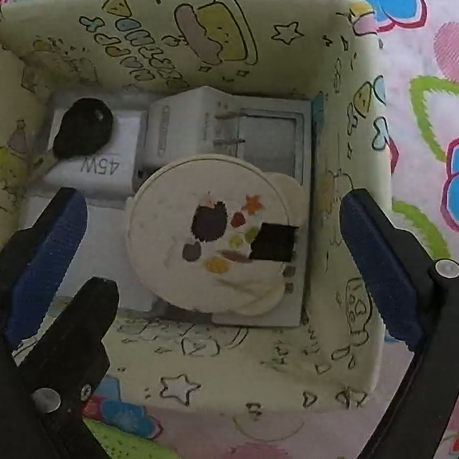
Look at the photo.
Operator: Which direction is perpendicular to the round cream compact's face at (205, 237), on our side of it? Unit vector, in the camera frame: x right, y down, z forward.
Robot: x=0.08, y=0.09, z=-0.99
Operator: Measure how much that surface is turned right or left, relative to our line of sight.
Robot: 1 degree right.
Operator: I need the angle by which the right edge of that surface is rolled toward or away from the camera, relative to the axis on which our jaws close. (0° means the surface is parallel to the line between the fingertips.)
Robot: 2 degrees away.
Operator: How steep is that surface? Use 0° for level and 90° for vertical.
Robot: 10 degrees.
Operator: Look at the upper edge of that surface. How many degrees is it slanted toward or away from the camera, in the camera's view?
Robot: 7 degrees toward.
